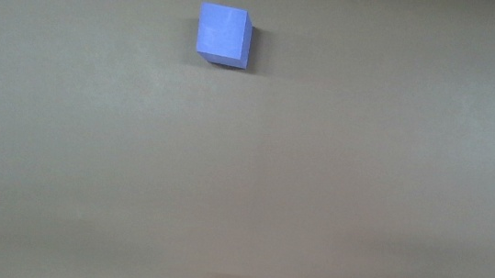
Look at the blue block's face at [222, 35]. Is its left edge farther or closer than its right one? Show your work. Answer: Normal (right, down, forward): (-0.09, 0.01, -1.00)
Result: Farther.
